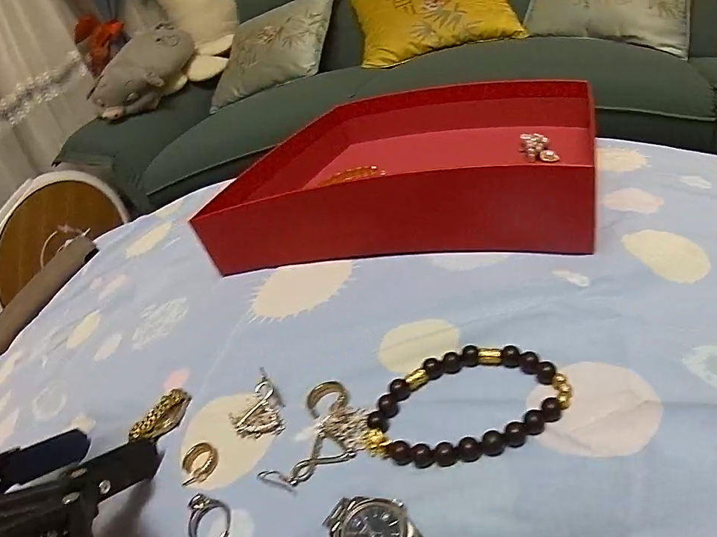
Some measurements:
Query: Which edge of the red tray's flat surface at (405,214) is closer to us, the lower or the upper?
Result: Upper
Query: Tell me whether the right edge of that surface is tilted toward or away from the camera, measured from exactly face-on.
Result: Toward
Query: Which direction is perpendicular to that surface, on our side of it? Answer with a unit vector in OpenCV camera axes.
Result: [-0.34, 0.60, -0.72]
